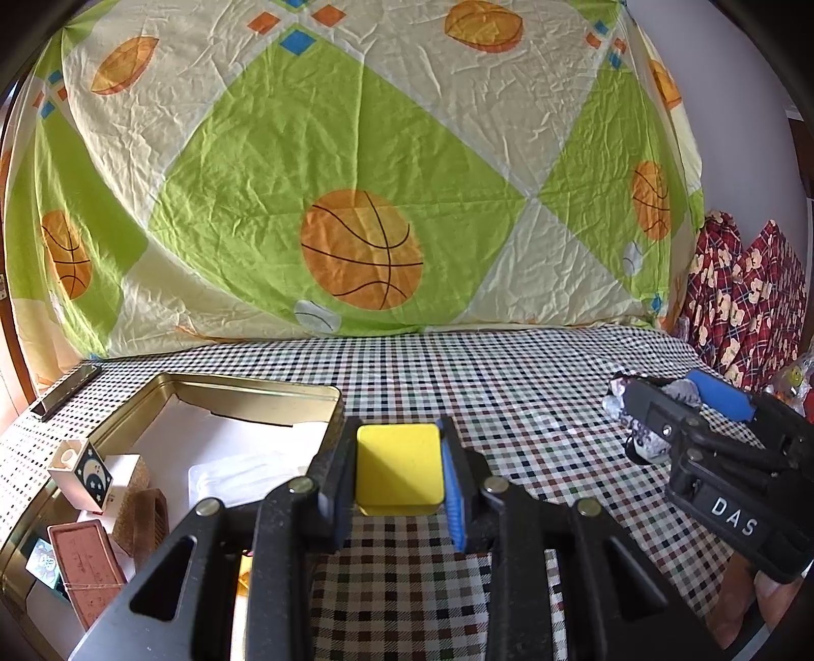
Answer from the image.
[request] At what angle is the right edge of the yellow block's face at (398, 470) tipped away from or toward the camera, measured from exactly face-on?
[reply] toward the camera by 3°
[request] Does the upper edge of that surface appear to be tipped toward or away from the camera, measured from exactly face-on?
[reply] away from the camera
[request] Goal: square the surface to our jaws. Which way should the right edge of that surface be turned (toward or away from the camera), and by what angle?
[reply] turn it away from the camera by 4°
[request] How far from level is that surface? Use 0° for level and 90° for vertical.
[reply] 31°
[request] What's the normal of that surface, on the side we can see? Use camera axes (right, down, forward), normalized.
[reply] (-0.04, -0.60, -0.80)
